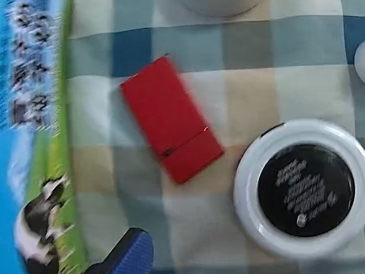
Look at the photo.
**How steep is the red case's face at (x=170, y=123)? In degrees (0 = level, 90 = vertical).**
3 deg

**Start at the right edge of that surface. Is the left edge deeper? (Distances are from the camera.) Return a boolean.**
true

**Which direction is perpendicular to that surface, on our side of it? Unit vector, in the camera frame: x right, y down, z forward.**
(-0.21, -0.01, -0.98)

